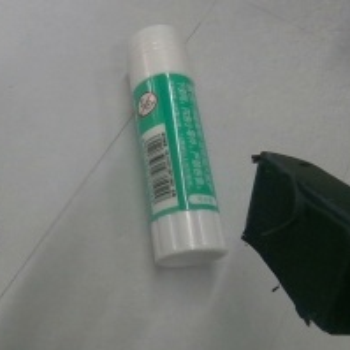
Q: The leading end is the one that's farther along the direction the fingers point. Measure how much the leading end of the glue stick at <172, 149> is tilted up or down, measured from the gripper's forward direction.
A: Up by 54°.
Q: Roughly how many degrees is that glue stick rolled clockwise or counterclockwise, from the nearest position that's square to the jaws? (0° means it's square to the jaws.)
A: Counterclockwise by 7°.
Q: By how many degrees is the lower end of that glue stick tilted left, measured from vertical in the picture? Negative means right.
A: -11
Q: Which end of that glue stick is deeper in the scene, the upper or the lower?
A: The upper end.
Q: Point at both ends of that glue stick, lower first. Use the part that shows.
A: <193, 264> and <148, 27>
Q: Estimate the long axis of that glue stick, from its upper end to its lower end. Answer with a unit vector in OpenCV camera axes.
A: [0.18, 0.91, -0.38]
